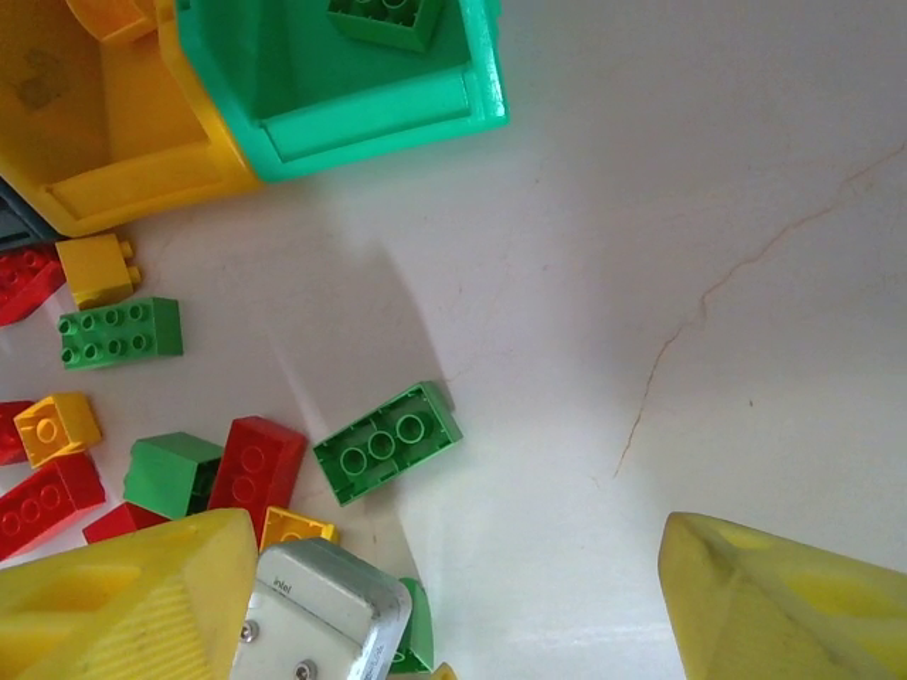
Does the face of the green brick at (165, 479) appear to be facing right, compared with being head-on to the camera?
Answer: nope
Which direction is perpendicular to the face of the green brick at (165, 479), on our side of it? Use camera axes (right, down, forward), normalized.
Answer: (-0.24, -0.03, -0.97)
